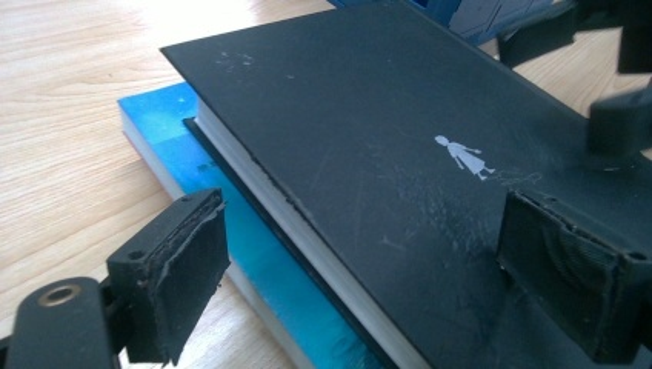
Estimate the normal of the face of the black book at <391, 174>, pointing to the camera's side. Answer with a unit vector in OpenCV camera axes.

[0.14, -0.57, -0.81]

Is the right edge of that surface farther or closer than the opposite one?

Farther

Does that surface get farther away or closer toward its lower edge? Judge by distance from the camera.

Closer

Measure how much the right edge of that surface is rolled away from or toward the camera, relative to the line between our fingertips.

8 deg away from the camera

